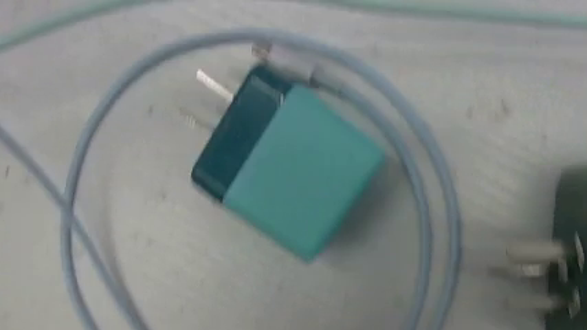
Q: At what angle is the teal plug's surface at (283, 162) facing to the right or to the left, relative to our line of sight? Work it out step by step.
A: Normal (right, down, forward): [-0.15, 0.02, -0.99]
Result: 9 degrees to the left
